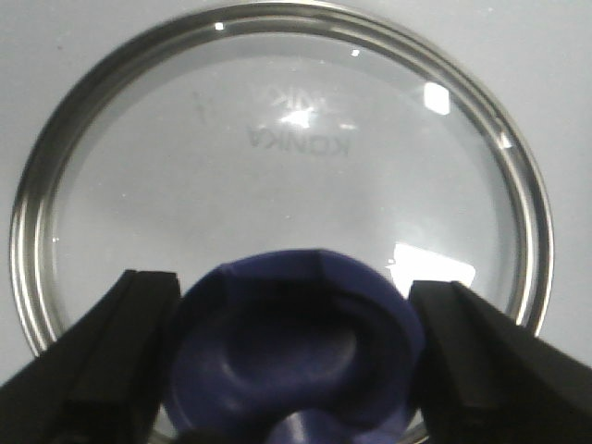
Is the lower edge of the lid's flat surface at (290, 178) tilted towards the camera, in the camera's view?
No.
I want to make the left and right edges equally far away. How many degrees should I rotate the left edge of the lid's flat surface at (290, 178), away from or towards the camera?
Turn it away from the camera by 2 deg.
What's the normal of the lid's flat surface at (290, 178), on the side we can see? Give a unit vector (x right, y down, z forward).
(0.05, 0.28, -0.96)
